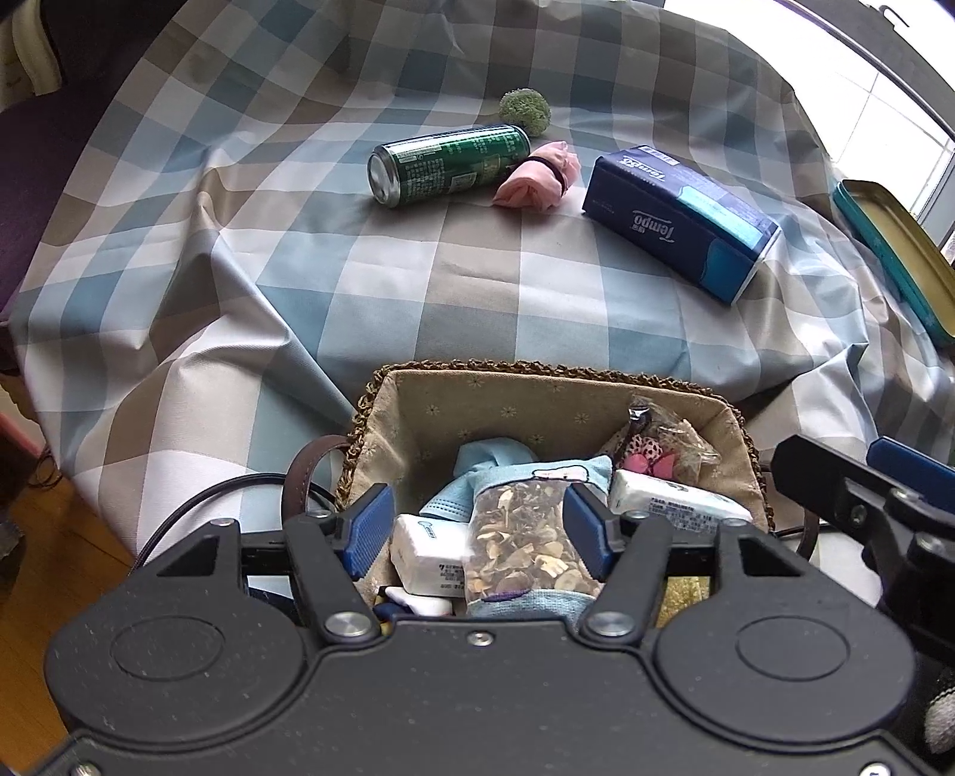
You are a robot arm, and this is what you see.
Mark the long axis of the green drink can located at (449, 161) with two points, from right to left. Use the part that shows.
(529, 142) and (369, 185)
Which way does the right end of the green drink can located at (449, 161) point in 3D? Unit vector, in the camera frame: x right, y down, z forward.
[0.81, -0.46, 0.37]
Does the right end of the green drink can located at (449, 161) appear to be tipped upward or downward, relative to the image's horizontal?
Upward
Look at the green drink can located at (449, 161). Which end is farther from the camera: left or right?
The right end
